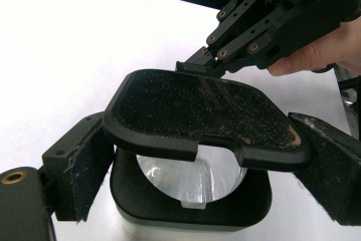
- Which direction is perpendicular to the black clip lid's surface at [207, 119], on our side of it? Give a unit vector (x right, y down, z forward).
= x=0.14, y=-0.82, z=-0.56
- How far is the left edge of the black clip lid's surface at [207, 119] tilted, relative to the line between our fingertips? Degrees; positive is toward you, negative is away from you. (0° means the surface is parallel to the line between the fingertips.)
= 8
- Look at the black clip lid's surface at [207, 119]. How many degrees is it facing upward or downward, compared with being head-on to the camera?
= 57° up.
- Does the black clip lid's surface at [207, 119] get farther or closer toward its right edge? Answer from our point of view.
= Farther.
